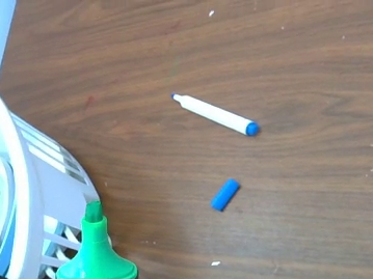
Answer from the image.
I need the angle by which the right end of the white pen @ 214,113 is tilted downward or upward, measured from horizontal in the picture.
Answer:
22° downward
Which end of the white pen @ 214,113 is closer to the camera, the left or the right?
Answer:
the right end
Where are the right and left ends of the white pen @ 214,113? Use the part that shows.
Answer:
258,131 and 171,96
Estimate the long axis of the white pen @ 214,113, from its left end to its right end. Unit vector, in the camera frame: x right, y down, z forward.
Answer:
[0.71, 0.35, -0.62]
